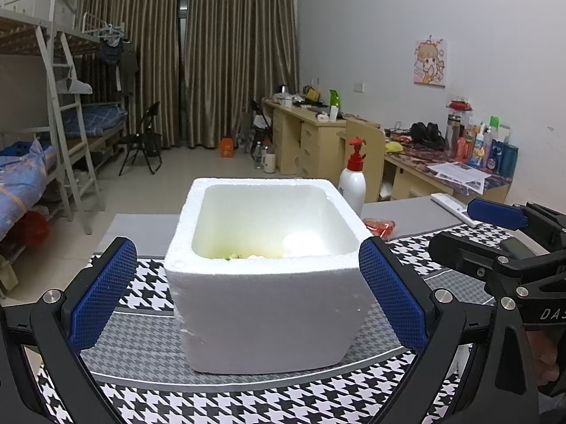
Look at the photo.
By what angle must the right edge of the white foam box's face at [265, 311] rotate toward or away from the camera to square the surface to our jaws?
turn it toward the camera by 1 degree
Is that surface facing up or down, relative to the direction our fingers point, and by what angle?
down by 2 degrees
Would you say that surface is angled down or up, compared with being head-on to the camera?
down
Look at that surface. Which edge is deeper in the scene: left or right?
the right edge
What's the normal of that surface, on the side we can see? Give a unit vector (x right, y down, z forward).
[0.16, 0.48, -0.86]
